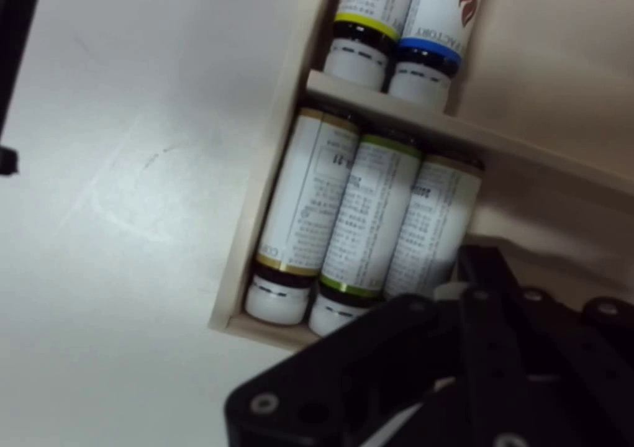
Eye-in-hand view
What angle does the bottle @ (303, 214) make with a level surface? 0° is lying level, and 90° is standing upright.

1 degree.

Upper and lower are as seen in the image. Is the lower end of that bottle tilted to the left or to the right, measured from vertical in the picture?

Left.

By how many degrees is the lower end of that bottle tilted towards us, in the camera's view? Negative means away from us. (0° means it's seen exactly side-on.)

-6

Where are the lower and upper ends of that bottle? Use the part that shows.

(271, 322) and (334, 107)

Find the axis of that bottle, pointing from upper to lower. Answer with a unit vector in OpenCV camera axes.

(-0.28, 0.95, 0.12)

